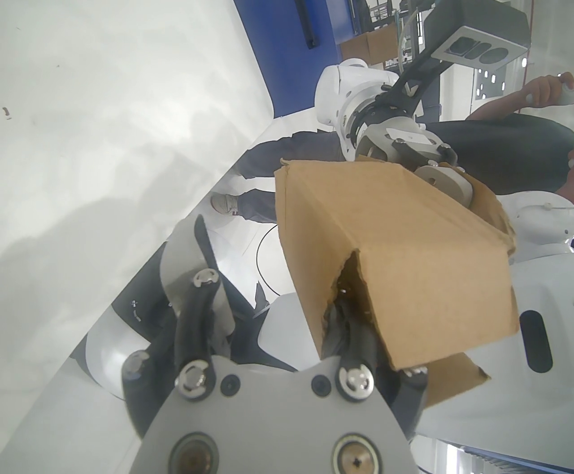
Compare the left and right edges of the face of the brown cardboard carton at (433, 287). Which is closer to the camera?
left
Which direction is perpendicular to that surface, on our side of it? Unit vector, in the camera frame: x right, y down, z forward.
x=0.19, y=-0.11, z=-0.97
